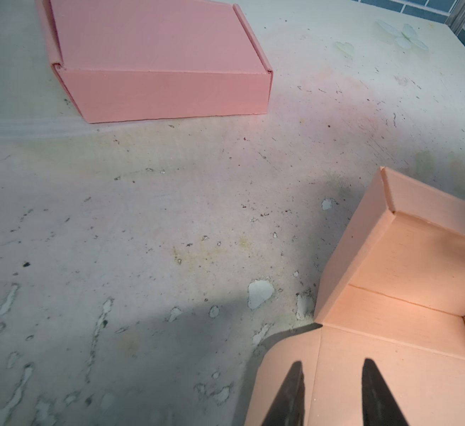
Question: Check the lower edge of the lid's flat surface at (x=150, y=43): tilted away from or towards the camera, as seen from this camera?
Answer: Towards the camera

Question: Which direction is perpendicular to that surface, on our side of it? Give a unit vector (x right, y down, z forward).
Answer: (0.01, -0.51, -0.86)

